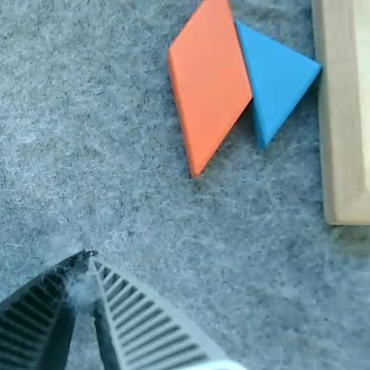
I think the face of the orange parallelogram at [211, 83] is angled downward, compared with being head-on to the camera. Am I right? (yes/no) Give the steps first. Normal (right, down, forward): (0.06, -0.22, -0.97)
Result: No
